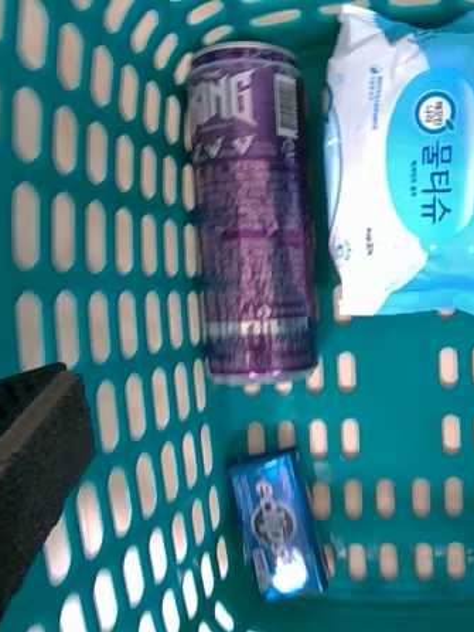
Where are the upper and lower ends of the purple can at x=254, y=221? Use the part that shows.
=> x=240, y=42 and x=268, y=381
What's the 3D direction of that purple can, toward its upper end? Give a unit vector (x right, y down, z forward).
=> [-0.08, -1.00, -0.04]
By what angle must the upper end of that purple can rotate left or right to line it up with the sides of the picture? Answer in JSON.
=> {"turn": "right", "degrees": 5}
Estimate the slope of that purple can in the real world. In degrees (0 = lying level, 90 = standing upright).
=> 2 degrees
